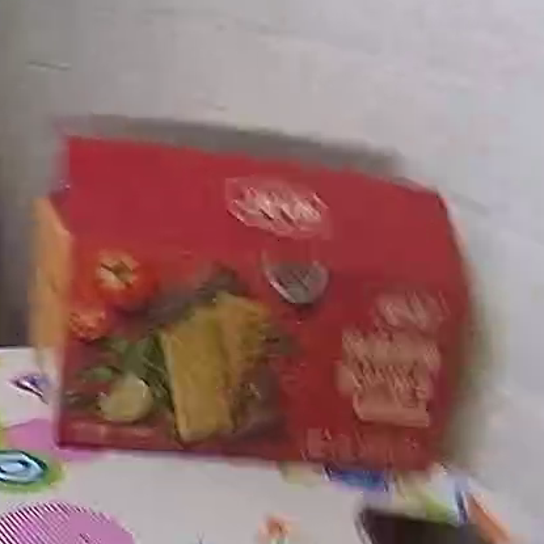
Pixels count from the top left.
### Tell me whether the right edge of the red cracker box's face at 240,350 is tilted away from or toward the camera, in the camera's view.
away

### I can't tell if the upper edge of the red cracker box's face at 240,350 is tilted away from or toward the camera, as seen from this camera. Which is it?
toward

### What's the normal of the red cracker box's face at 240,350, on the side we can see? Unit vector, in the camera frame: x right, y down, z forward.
x=0.32, y=0.23, z=-0.92

